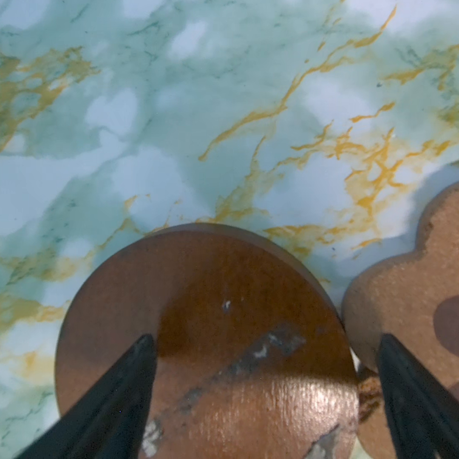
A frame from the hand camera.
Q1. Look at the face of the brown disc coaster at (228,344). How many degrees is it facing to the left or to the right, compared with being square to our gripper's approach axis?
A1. 5° left

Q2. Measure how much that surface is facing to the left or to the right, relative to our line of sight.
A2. 12° left

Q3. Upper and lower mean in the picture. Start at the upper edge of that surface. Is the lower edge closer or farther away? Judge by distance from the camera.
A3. farther away

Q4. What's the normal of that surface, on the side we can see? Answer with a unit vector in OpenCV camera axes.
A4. [-0.18, 0.20, -0.96]

